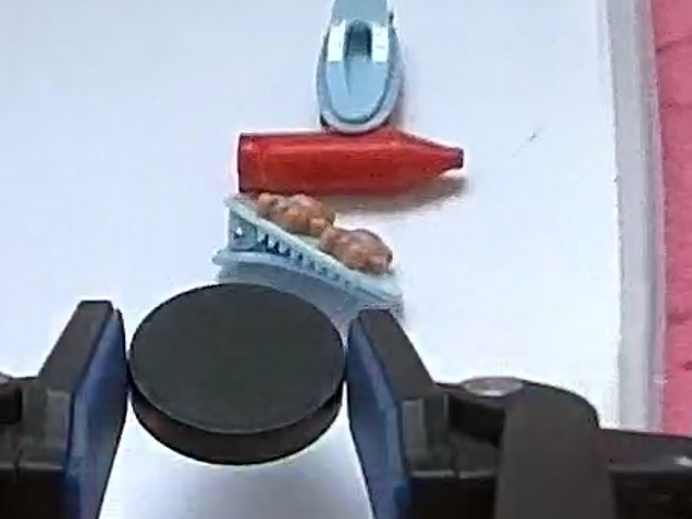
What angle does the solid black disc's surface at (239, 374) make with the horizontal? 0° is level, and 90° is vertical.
16°
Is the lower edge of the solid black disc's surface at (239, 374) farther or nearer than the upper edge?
Nearer
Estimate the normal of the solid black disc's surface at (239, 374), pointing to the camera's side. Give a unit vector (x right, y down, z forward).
[0.01, -0.67, -0.74]
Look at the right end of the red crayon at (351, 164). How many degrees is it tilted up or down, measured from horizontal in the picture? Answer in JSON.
{"direction": "none", "degrees": 0}
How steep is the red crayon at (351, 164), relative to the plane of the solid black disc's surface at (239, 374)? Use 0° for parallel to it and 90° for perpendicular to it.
7°
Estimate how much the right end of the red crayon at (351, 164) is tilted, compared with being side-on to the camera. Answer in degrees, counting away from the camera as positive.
-10
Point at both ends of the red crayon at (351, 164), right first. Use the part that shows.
(463, 164) and (238, 163)
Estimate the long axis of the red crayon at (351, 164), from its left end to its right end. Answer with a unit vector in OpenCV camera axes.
[0.99, 0.03, -0.17]
